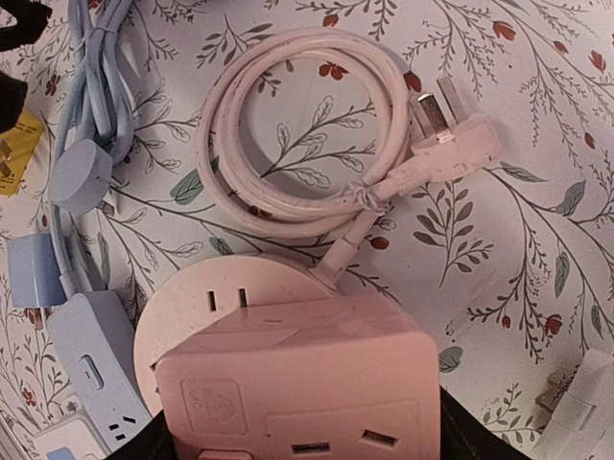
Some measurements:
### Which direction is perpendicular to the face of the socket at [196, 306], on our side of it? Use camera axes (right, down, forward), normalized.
[-0.08, -0.06, -1.00]

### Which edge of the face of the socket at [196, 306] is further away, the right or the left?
Left.

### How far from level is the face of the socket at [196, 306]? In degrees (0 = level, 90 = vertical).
2 degrees.

